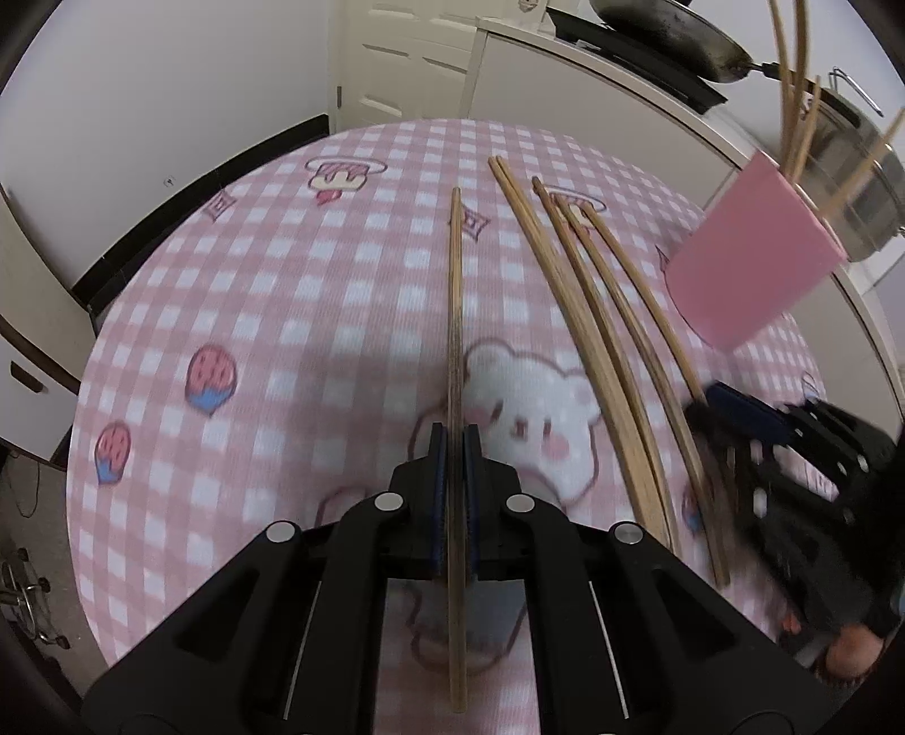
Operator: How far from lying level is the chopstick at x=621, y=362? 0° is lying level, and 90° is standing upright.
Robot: 1°.
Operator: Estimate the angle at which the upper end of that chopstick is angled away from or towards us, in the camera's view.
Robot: Away by 20°.
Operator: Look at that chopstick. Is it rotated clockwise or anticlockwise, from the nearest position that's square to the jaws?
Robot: Anticlockwise.
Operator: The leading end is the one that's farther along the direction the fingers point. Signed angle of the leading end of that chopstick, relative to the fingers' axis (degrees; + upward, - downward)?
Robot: 49
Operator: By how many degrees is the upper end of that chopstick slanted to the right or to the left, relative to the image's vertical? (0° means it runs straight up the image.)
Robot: Left by 21°.
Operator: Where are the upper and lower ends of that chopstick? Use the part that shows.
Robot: x=531, y=178 and x=677, y=555
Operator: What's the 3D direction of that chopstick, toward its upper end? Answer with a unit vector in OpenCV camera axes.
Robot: [-0.20, -0.90, 0.37]
